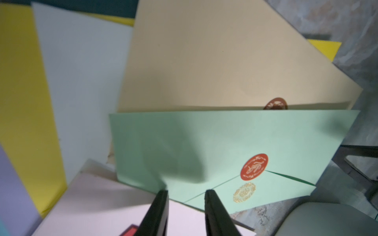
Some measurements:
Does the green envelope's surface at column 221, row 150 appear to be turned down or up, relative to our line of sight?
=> down
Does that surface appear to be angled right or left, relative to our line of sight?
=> right
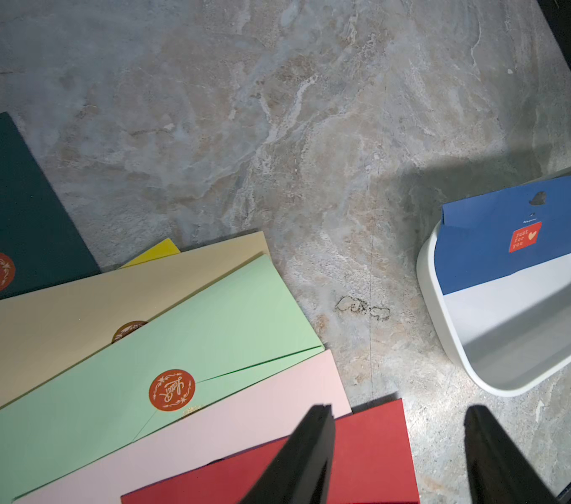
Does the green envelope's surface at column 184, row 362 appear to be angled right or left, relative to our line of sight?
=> left
